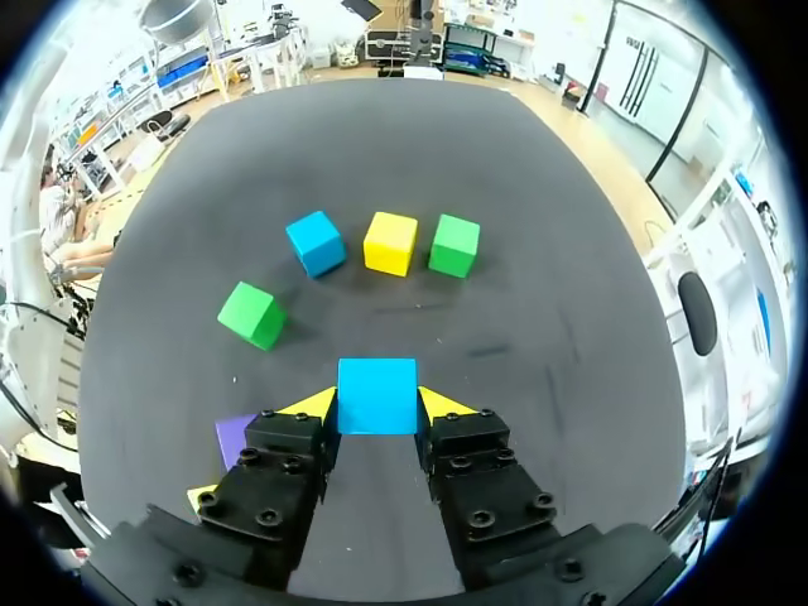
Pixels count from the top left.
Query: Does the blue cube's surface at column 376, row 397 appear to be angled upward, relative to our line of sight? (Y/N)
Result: Y
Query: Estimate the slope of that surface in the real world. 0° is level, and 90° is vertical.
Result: 4°
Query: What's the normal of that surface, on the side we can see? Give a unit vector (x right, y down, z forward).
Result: (0.07, -0.48, -0.88)
